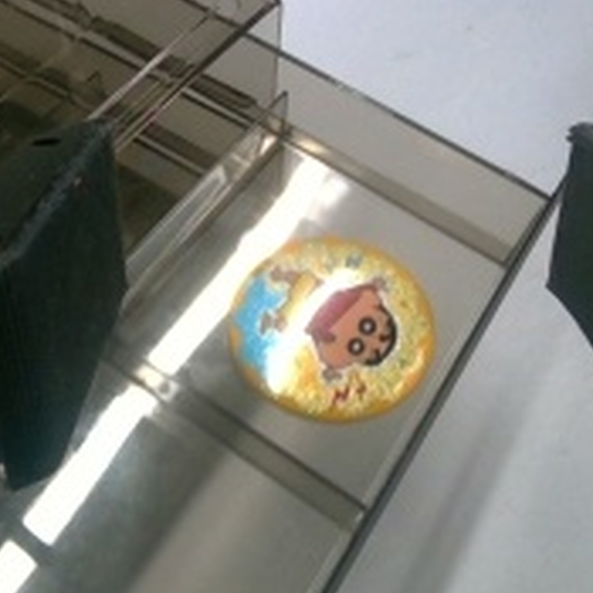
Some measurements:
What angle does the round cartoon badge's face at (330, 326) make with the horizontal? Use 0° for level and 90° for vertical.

2°.

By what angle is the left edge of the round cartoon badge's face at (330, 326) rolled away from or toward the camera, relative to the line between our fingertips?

2° toward.

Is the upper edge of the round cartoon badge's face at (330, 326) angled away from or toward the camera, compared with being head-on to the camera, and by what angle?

30° away.

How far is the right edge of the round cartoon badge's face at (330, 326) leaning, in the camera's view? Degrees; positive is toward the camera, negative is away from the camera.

-5

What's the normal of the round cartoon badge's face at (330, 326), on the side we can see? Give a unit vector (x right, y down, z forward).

x=0.04, y=-0.53, z=-0.85

